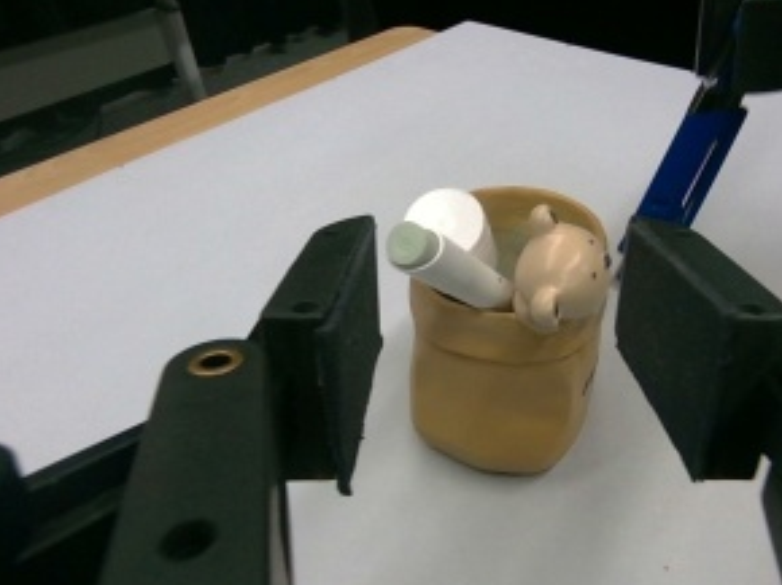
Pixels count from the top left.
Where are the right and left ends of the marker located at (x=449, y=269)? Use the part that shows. (x=510, y=304) and (x=388, y=234)
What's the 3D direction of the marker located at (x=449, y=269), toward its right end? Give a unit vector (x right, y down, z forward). x=0.51, y=0.21, z=0.83
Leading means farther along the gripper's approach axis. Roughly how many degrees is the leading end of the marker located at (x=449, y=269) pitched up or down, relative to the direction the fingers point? 31° down
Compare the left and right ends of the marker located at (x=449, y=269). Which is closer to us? the left end
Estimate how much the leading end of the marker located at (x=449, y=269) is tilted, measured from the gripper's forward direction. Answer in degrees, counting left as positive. -28
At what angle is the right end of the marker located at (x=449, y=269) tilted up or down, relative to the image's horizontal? 30° down
